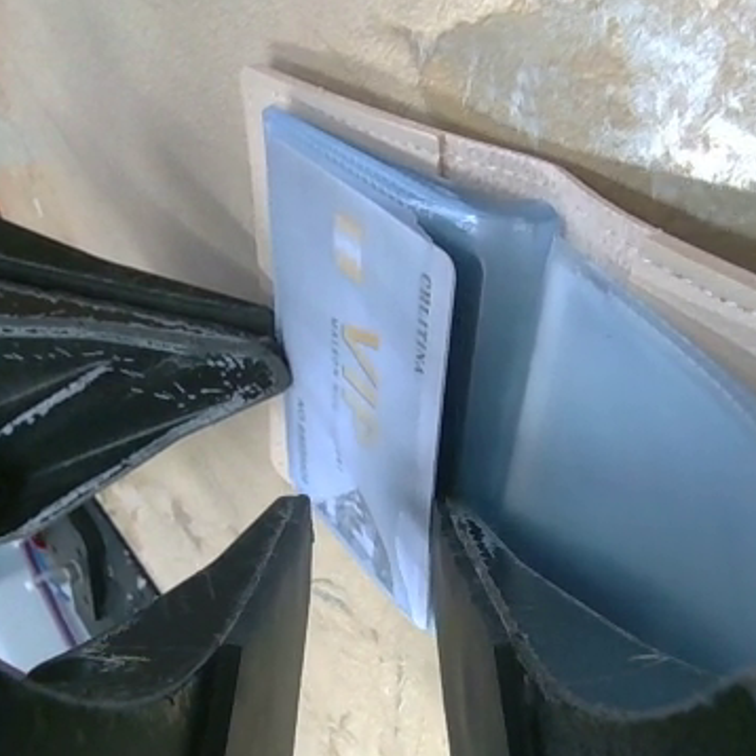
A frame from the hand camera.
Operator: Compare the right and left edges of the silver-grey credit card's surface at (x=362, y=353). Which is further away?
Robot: left
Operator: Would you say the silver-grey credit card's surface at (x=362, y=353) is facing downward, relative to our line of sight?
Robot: yep
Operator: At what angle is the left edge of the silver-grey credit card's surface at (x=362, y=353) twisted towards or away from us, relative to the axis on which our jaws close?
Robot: away by 57 degrees
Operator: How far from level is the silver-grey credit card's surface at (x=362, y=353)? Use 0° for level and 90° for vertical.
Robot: 6 degrees
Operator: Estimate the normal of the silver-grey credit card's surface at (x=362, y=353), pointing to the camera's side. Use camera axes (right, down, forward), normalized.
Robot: [-0.83, 0.30, -0.46]
